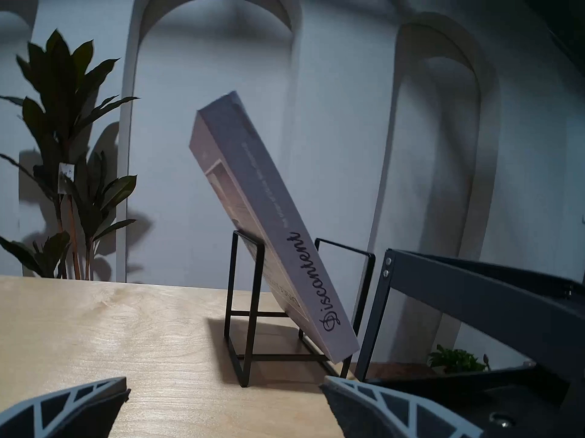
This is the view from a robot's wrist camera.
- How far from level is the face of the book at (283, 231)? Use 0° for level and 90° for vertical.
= 90 degrees
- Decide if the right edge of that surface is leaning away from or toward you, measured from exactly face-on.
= away from me
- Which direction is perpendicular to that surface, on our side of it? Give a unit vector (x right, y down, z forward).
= (0.32, 0.08, -0.94)
